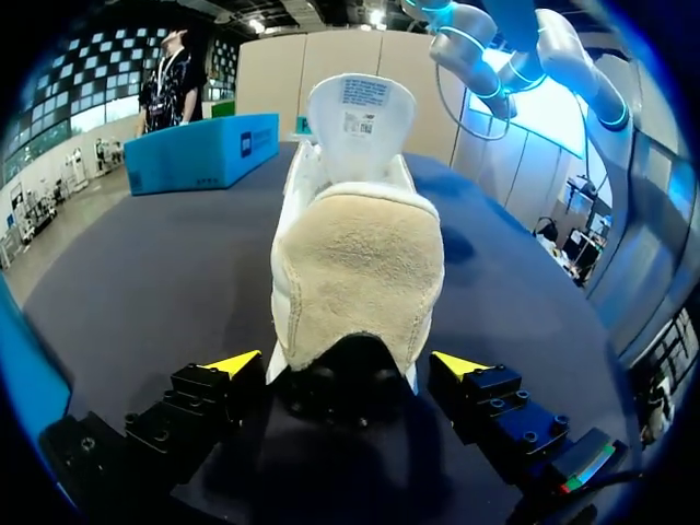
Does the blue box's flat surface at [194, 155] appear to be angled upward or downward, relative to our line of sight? down
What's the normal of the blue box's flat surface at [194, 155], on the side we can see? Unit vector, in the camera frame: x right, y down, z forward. (0.02, 0.62, -0.78)
